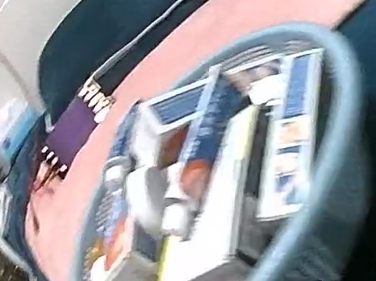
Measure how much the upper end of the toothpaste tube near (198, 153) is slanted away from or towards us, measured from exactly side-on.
30 degrees away.

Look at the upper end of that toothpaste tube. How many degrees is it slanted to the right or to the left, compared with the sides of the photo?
21 degrees right.

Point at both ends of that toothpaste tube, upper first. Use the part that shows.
(232, 73) and (171, 235)

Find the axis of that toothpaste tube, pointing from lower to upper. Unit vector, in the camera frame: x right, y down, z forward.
[0.35, -0.79, 0.49]

